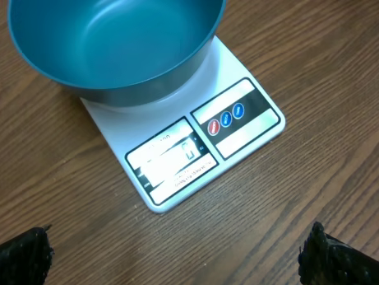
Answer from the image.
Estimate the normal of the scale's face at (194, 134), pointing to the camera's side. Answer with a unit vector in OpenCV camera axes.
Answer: [0.02, -0.26, -0.97]
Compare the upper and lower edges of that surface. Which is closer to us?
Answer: the lower edge
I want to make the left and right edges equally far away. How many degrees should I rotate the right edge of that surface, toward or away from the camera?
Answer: turn it 2° toward the camera
